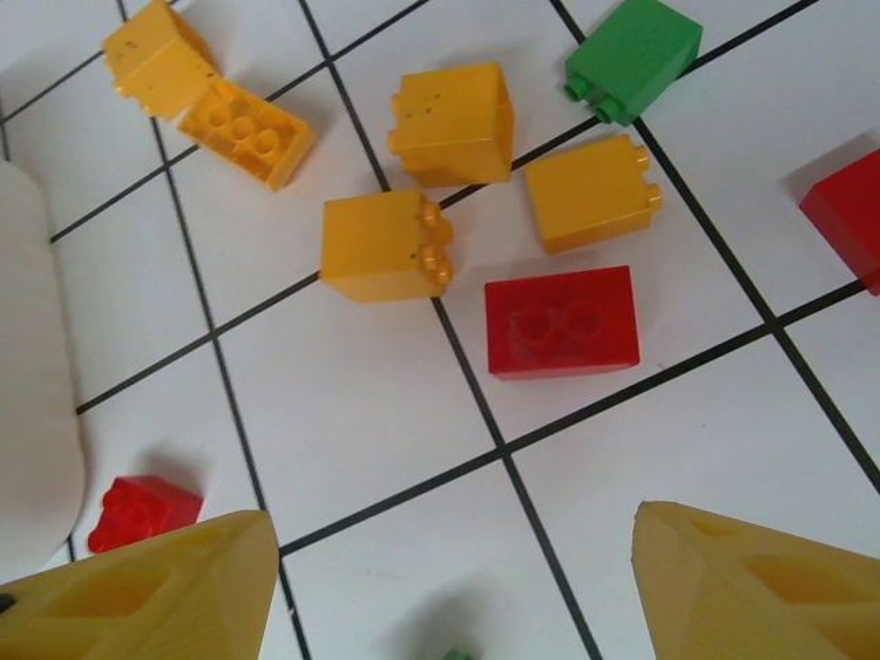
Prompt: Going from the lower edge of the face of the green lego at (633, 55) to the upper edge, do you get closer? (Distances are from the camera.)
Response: nope

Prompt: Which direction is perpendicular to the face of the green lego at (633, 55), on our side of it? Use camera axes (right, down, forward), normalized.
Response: (-0.30, -0.21, -0.93)

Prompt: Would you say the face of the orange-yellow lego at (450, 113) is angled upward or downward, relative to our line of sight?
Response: up

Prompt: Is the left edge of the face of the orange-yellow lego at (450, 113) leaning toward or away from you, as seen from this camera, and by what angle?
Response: away by 20°

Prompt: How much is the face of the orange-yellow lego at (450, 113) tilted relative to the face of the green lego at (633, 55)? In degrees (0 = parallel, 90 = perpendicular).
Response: 0°

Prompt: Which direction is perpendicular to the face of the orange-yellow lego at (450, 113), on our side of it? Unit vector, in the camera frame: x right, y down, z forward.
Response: (-0.31, -0.21, -0.93)

